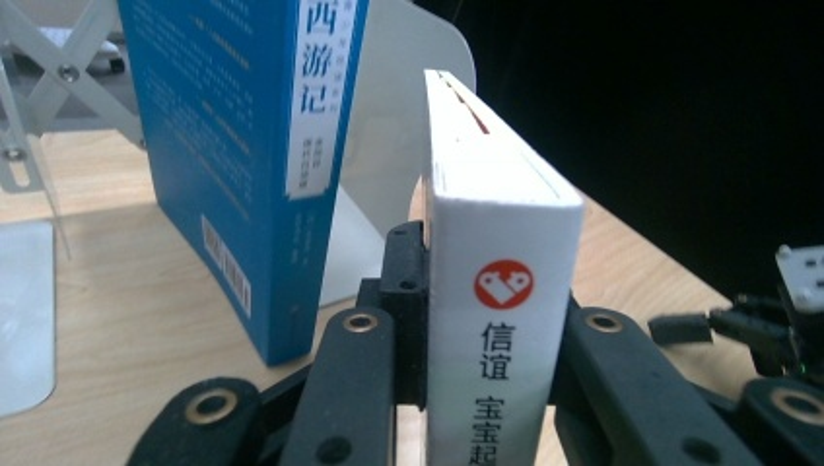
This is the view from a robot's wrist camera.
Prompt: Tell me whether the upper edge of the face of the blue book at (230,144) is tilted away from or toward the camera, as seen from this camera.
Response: Toward.

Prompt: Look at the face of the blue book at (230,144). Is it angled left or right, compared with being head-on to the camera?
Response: Left.

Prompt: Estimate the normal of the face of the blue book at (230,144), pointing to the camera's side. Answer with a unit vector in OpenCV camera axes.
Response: (-0.72, 0.29, -0.63)

